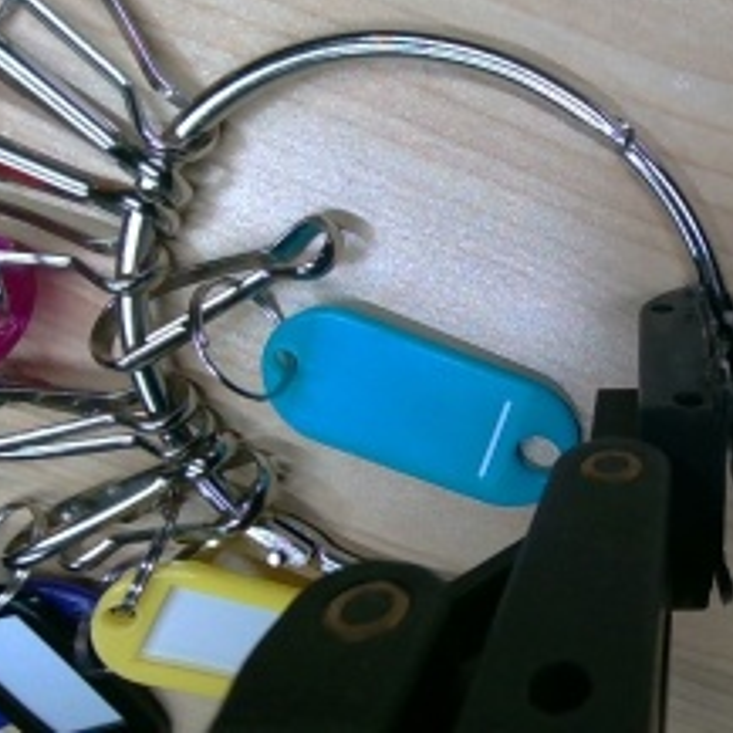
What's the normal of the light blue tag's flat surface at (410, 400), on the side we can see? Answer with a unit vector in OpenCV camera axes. x=-0.40, y=0.30, z=-0.86
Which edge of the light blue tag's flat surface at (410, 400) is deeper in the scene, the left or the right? Left
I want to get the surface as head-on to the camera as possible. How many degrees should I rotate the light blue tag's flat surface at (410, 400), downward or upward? Turn it 21 degrees up
